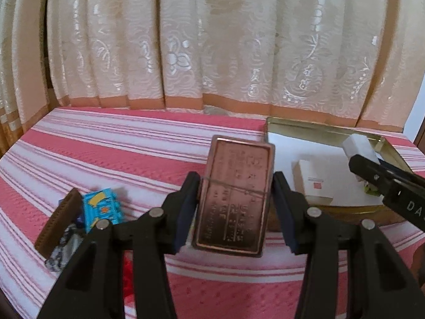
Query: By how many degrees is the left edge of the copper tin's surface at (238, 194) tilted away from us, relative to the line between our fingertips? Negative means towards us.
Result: -3
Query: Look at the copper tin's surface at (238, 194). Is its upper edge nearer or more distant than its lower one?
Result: More distant
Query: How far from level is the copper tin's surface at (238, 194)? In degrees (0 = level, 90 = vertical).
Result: 30 degrees
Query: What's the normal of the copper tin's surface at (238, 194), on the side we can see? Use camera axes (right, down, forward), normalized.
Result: [-0.05, -0.35, -0.94]
